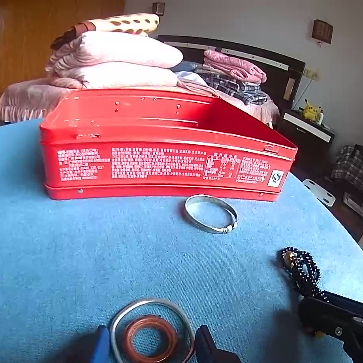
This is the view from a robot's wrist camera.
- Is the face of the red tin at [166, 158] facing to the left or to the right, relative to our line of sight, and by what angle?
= To the right by 13°.
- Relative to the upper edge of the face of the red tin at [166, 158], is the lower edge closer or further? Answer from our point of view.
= Further.
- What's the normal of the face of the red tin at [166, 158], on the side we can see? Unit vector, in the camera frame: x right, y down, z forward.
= [0.25, 0.50, -0.83]
